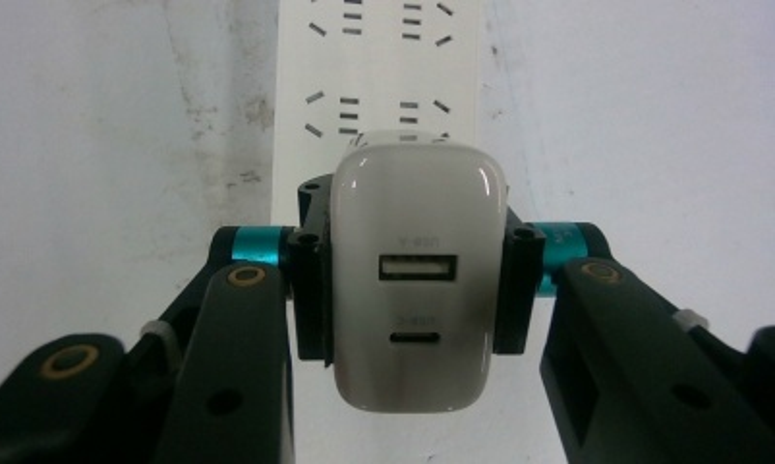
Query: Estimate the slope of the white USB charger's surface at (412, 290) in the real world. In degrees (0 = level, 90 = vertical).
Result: 15 degrees
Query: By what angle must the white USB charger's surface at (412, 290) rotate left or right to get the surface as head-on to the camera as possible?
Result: turn it 6 degrees left
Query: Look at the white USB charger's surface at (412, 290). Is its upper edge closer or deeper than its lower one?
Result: closer
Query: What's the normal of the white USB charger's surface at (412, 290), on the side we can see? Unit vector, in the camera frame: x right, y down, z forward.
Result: [0.04, 0.23, -0.97]
